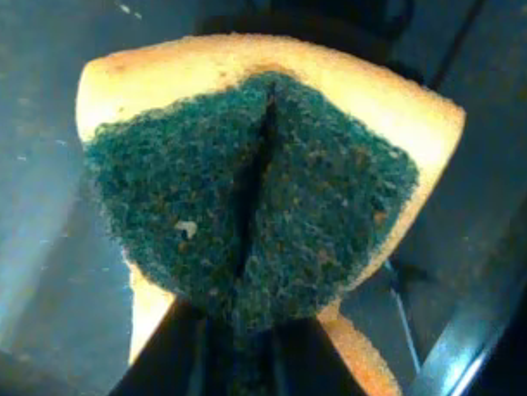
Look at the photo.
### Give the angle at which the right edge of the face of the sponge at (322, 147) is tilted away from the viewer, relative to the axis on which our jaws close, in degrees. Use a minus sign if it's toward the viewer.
-1

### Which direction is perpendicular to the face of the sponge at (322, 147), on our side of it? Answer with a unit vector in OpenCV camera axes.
x=0.03, y=0.03, z=-1.00

